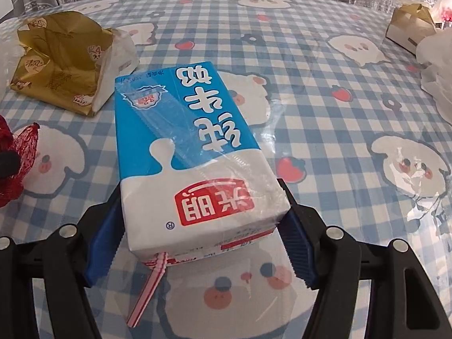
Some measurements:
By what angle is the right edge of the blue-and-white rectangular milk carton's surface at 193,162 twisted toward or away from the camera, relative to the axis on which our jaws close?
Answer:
1 degree toward the camera
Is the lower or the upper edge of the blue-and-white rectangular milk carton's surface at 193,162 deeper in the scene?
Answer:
The upper edge
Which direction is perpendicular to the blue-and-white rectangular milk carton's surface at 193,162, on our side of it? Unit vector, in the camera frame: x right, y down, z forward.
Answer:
x=0.06, y=-0.51, z=-0.86
